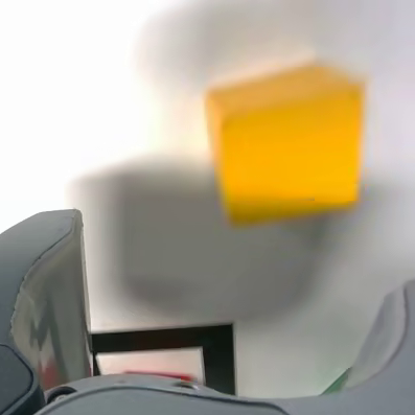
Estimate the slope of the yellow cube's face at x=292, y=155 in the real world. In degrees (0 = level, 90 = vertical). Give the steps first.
Normal (right, down, forward): (0.09, 0.46, -0.88)
Up: (0.12, 0.46, -0.88)
Result: 2 degrees

